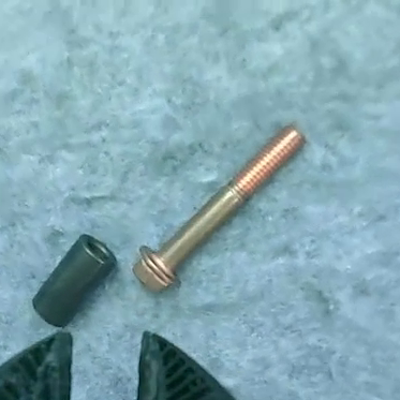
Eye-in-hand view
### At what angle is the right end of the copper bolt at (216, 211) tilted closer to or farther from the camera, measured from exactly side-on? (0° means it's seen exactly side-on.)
Closer by 1 degree.

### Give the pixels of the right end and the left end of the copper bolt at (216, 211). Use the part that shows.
(298, 130) and (142, 283)

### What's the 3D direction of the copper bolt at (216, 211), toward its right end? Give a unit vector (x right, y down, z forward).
[0.70, -0.71, -0.03]

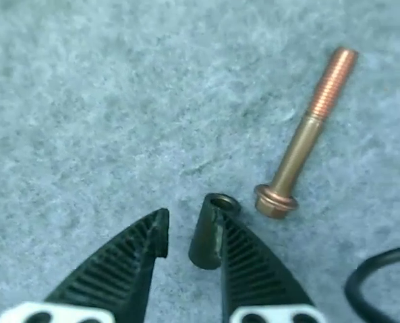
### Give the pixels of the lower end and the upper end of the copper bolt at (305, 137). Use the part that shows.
(267, 216) and (348, 48)

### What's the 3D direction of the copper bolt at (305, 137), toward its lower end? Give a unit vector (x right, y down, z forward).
[-0.33, 0.89, 0.32]

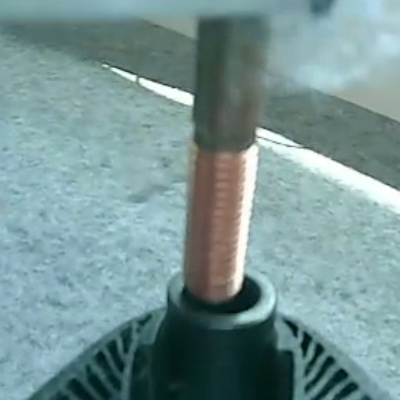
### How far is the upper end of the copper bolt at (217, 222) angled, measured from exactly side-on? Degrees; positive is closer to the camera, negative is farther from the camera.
24

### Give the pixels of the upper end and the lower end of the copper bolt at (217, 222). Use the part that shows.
(224, 142) and (209, 302)

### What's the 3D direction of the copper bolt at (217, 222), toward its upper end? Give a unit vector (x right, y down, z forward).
[0.07, -0.93, -0.37]

